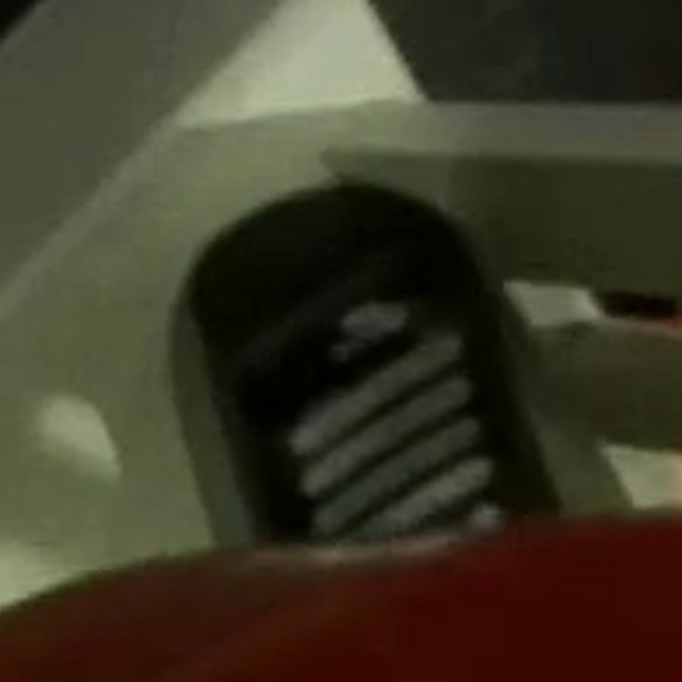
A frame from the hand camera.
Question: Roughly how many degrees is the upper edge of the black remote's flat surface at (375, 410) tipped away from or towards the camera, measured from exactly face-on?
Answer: 20 deg towards

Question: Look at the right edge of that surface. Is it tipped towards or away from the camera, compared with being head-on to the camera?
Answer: away

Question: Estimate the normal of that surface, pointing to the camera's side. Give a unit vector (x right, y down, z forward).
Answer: [0.41, 0.29, -0.86]

